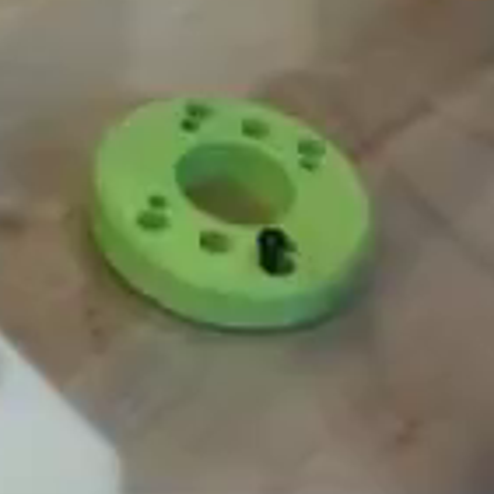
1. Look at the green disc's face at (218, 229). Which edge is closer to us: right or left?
the left edge
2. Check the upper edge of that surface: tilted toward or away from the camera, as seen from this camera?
away from the camera
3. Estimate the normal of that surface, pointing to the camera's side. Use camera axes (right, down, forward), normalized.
x=0.23, y=-0.67, z=-0.71
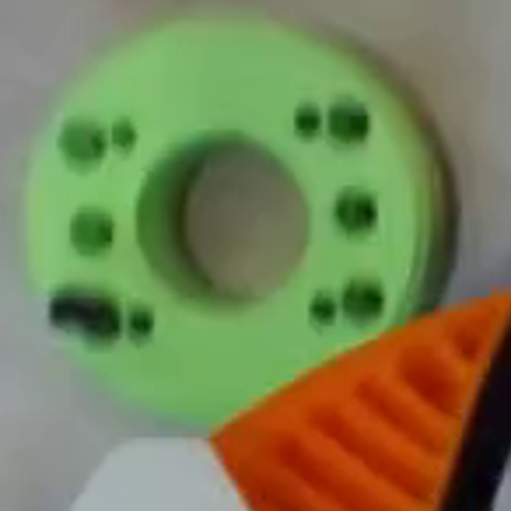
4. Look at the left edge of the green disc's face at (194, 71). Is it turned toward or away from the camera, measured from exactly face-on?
away from the camera
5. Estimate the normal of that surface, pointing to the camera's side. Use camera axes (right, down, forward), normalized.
x=-0.37, y=0.04, z=-0.93
